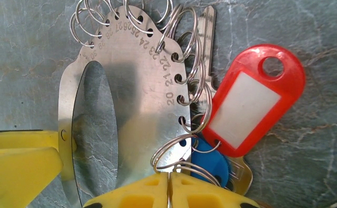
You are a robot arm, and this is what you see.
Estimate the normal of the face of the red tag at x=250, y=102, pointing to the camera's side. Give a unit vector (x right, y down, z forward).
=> (-0.67, 0.19, -0.72)
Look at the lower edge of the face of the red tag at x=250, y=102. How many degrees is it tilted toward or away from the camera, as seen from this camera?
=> 12° away from the camera
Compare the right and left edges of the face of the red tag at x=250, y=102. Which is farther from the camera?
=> The left edge
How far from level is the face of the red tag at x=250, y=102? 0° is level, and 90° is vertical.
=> 5°
